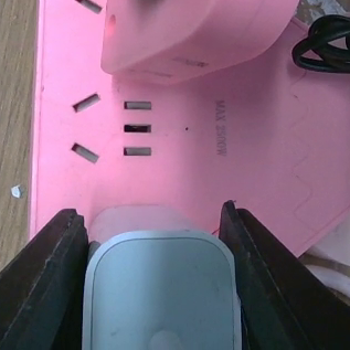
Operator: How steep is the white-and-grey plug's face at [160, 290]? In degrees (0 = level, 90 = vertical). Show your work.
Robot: Normal (right, down, forward): (0.19, -0.06, -0.98)
Up: (0.34, -0.07, -0.94)
Result: 9 degrees.
